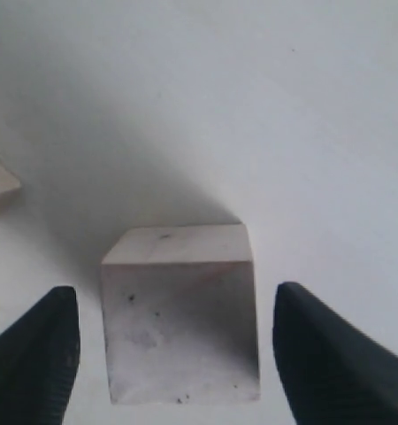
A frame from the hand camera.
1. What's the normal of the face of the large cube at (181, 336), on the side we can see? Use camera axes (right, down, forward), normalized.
(-0.06, 0.17, -0.98)
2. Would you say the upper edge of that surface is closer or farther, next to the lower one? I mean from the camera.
closer
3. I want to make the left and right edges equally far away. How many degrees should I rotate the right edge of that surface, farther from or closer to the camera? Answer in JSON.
{"turn": "farther", "degrees": 6}
